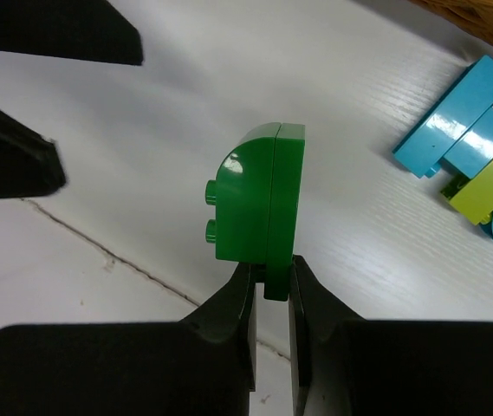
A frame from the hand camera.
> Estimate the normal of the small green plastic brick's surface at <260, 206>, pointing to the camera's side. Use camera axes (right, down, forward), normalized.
[-0.16, 0.37, -0.92]
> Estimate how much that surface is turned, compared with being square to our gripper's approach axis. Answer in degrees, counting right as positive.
-5
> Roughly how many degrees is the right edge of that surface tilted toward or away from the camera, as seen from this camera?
toward by 8 deg
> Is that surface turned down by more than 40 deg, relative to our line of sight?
no
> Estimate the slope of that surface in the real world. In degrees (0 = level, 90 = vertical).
15 deg
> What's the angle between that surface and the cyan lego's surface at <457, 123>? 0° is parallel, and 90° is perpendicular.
15 deg
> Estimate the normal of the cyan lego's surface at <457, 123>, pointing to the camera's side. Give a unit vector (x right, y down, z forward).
[-0.35, 0.20, -0.91]
